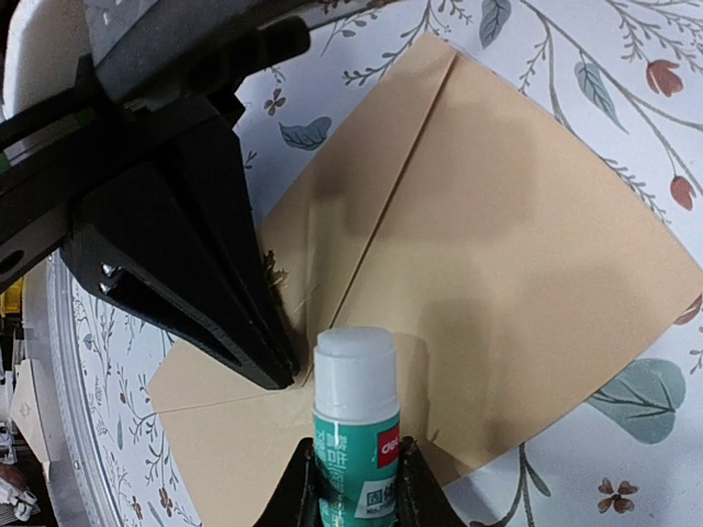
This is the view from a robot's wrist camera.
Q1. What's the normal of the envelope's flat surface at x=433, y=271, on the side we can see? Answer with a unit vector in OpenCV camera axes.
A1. [-0.57, -0.11, -0.82]

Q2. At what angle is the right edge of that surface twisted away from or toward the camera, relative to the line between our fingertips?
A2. 34° toward

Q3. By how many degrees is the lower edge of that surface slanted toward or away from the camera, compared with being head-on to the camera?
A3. 5° toward

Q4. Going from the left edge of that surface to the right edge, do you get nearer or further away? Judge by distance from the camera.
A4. nearer

